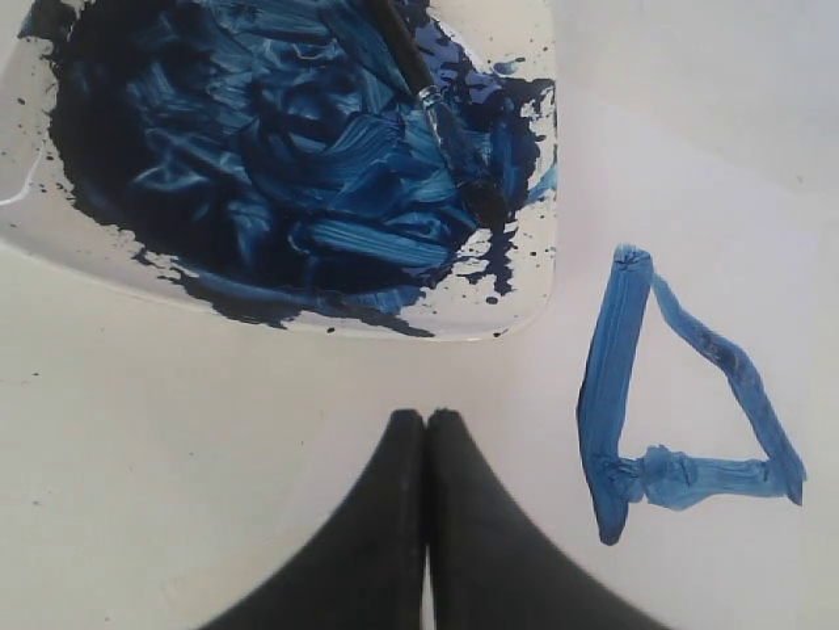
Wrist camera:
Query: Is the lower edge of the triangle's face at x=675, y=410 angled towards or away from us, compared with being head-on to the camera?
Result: Towards us.
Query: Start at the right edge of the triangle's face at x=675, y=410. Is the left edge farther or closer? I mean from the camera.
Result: Closer.
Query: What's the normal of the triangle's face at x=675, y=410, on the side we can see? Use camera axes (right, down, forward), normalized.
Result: (0.24, -0.40, -0.89)
